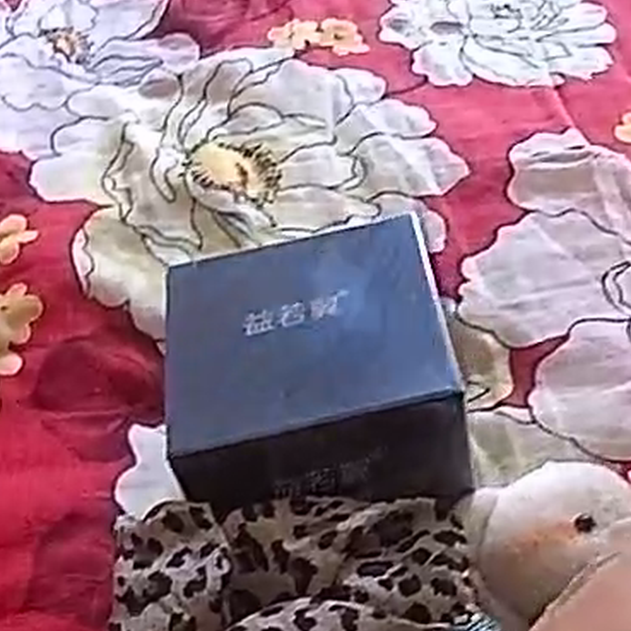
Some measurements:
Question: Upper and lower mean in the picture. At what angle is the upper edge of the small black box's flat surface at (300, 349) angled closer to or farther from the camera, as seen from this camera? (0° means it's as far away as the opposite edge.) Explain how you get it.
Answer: Normal (right, down, forward): x=-0.18, y=-0.72, z=-0.67
Result: farther from the camera by 46°

